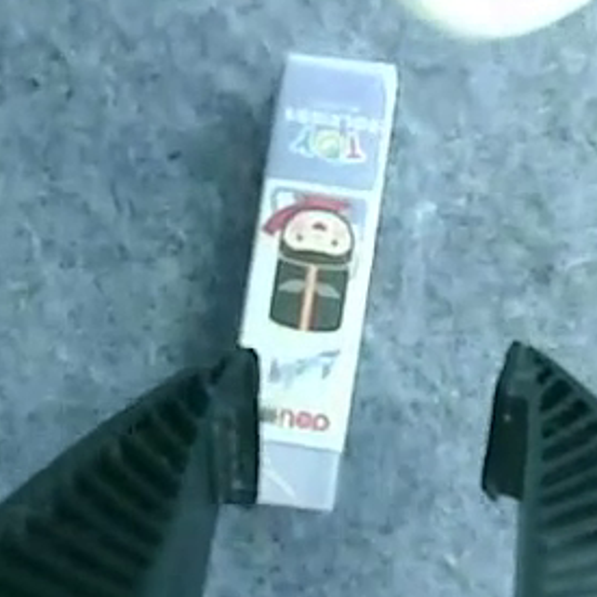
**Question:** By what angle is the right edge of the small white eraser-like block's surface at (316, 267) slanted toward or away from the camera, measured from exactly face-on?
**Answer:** 0 degrees

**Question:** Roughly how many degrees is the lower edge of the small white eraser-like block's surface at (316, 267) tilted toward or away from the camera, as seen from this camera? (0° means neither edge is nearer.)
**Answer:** 0 degrees

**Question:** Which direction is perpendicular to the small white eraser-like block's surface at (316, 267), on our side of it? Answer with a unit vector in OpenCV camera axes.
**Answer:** x=-0.01, y=0.03, z=-1.00

